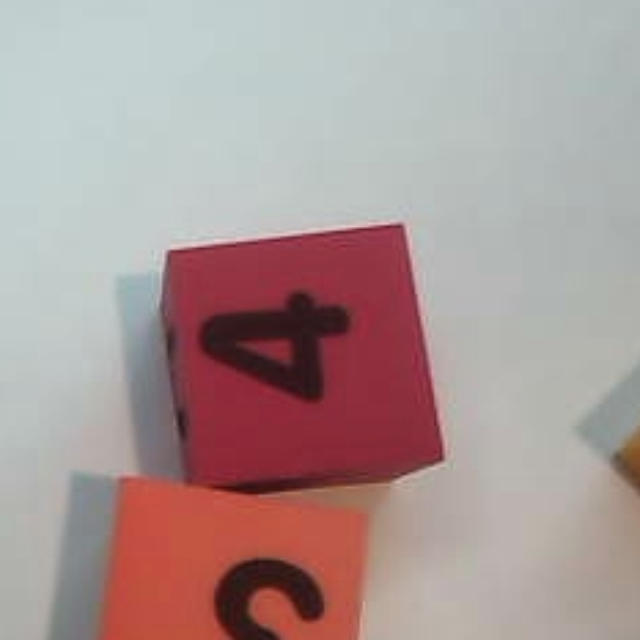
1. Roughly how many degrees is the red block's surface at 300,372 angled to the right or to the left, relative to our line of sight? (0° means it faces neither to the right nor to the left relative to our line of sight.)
To the right by 7°.
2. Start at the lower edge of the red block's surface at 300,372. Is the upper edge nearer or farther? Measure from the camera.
Farther.
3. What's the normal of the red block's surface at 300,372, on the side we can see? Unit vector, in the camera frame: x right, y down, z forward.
x=0.14, y=-0.21, z=-0.97
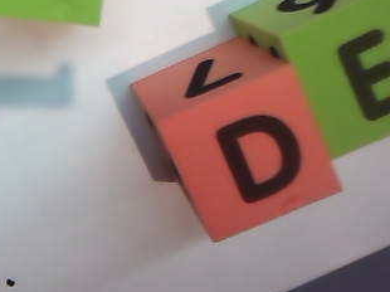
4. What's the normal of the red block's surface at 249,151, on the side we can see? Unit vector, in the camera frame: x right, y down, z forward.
x=0.20, y=0.38, z=-0.90
